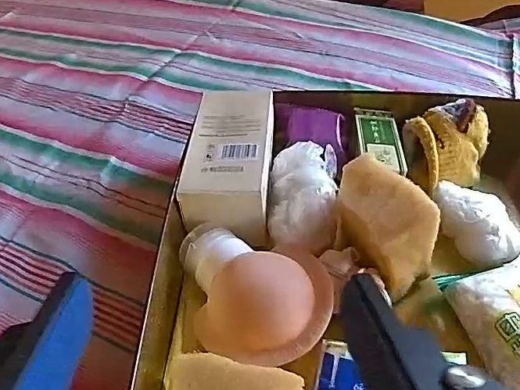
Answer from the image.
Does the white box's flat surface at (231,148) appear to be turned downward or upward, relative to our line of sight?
Upward.
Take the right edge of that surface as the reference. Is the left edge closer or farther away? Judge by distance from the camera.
Farther away.
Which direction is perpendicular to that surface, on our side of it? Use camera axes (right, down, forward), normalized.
x=-0.08, y=-0.66, z=-0.75
